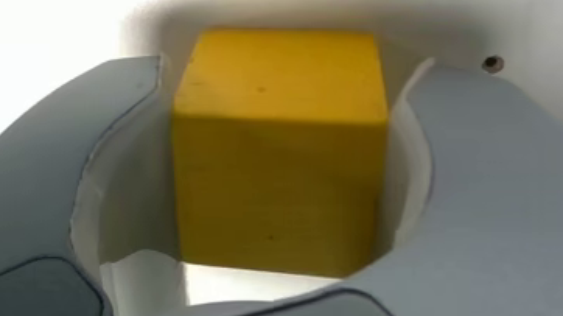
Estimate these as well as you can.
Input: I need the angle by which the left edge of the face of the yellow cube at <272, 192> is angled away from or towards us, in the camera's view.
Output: Away by 3 degrees.
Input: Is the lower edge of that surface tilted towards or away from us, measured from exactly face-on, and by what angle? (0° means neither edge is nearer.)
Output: Away by 30 degrees.
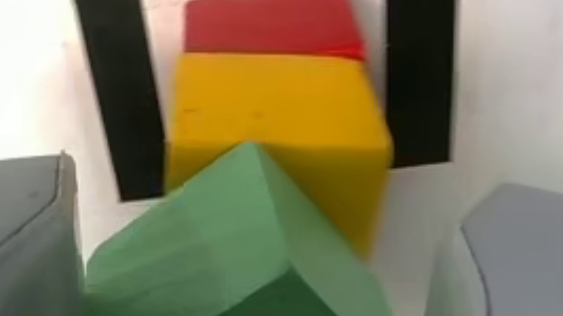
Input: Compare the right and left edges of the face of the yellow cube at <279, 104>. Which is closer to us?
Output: Left.
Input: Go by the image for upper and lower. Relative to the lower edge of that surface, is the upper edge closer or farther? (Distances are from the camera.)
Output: Farther.
